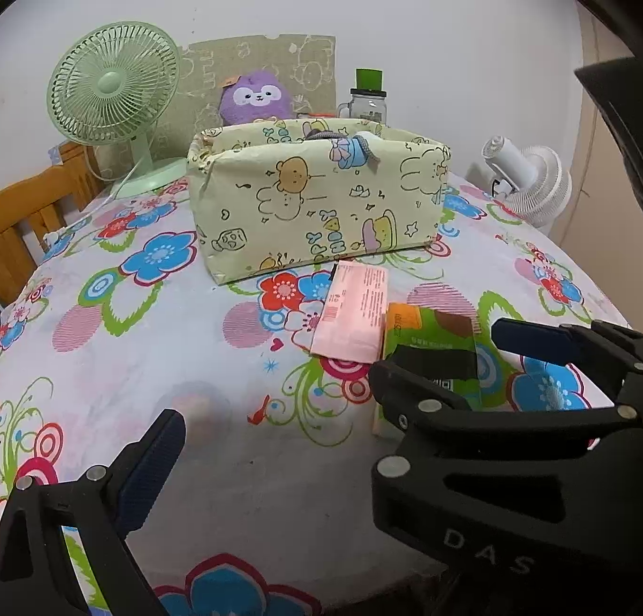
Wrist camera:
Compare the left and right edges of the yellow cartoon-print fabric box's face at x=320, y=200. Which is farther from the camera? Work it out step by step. Normal (right, down, forward): (0.34, 0.69, -0.64)
Result: right
